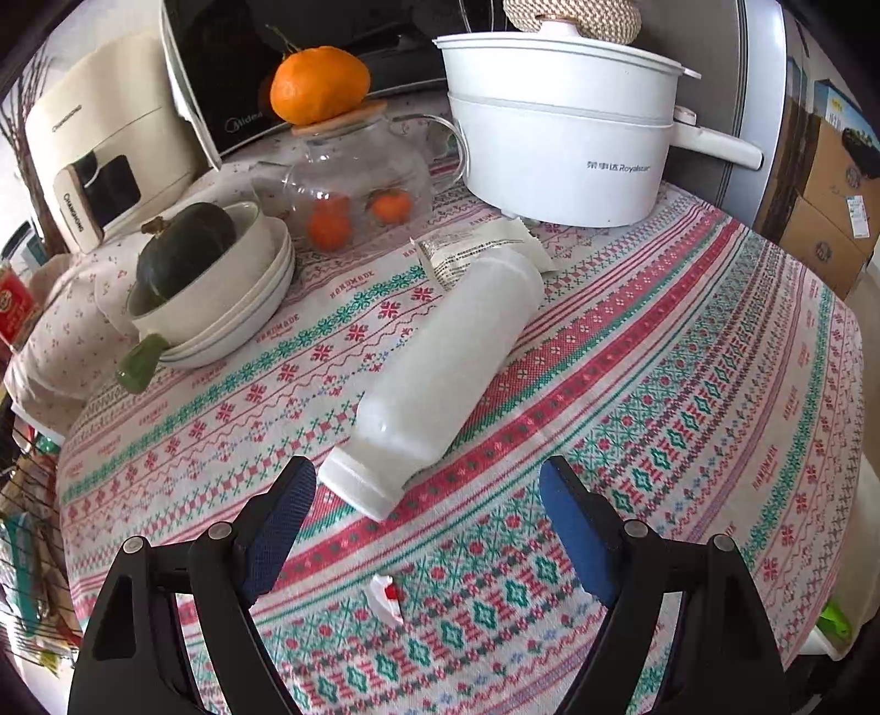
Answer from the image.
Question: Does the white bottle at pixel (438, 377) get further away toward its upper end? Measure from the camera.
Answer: Yes.

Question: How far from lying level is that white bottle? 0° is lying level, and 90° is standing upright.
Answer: 4°.

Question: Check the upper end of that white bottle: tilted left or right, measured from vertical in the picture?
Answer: Right.

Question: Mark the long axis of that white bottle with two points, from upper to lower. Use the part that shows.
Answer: (528, 250) and (347, 504)

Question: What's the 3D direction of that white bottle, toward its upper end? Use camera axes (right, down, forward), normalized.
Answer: [0.54, -0.74, 0.39]

